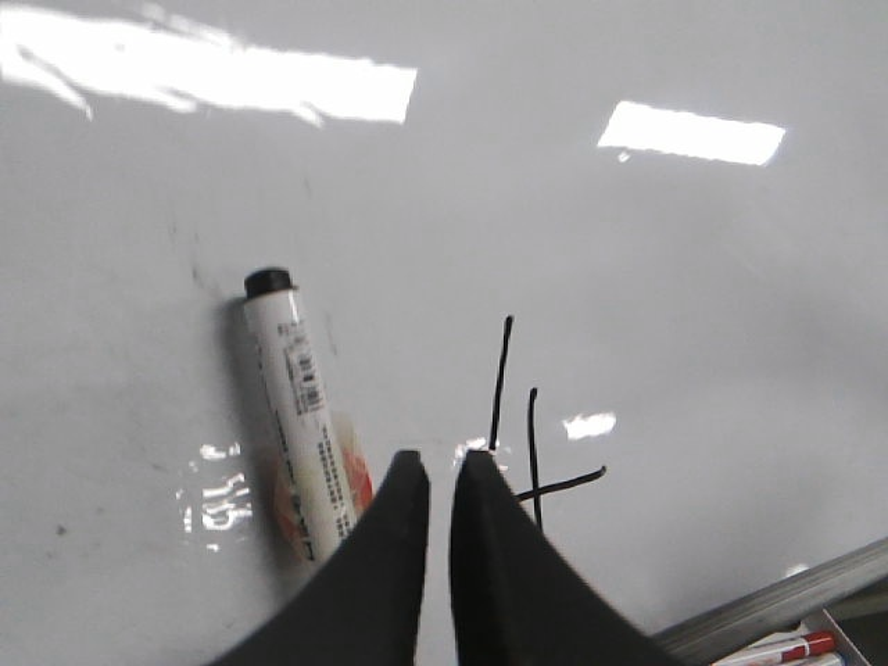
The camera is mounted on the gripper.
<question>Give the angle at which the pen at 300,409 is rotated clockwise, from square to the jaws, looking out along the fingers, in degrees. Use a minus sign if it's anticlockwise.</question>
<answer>-16</answer>
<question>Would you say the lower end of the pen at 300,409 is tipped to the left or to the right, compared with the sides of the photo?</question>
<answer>to the right</answer>
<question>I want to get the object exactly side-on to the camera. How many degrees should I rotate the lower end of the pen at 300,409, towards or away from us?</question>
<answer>turn it towards us by 11°</answer>
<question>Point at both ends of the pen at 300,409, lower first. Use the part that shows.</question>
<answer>339,555 and 262,269</answer>
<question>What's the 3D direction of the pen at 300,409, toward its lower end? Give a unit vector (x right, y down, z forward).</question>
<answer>(0.24, 0.96, 0.13)</answer>
